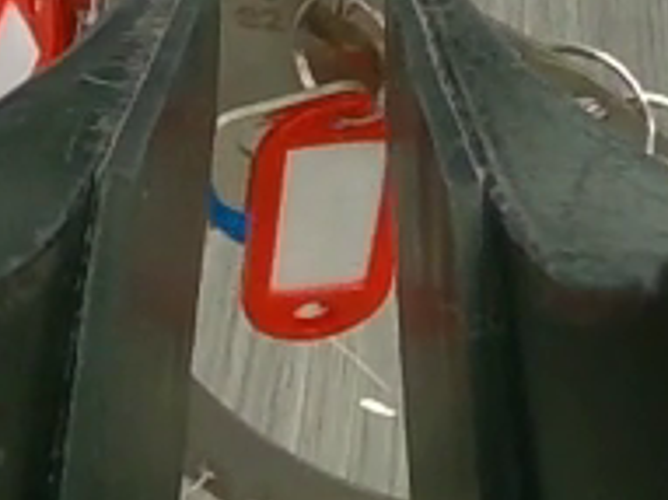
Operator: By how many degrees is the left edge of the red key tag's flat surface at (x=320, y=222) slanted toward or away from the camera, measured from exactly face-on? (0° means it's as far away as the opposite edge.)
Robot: 13 degrees toward.
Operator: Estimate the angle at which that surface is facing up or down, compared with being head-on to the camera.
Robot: 40 degrees down.
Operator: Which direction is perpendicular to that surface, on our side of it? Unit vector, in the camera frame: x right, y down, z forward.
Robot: (0.19, 0.65, -0.74)
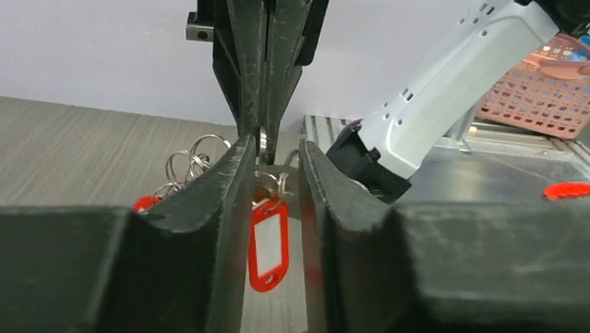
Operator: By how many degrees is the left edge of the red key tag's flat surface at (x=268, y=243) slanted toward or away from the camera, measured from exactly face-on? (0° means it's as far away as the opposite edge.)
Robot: 17 degrees toward.
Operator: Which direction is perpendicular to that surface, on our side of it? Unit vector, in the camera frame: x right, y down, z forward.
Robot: (0.35, -0.28, -0.89)
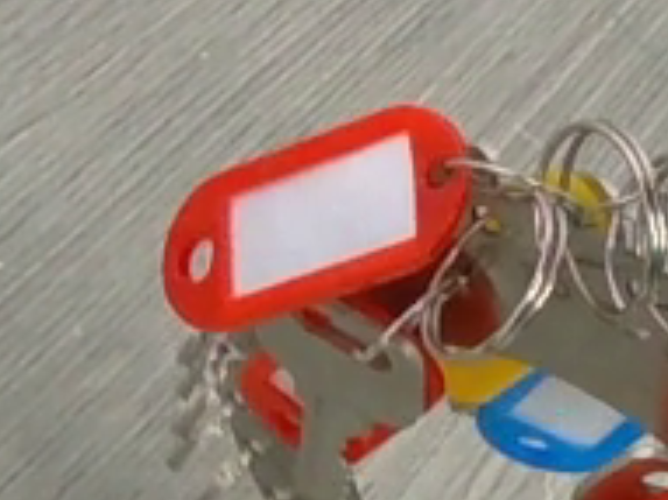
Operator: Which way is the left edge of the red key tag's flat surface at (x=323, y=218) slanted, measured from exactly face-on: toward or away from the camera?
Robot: Away.
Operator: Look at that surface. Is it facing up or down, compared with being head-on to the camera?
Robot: Up.
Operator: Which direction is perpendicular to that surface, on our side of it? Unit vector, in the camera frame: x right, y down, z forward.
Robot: (-0.62, -0.34, -0.71)
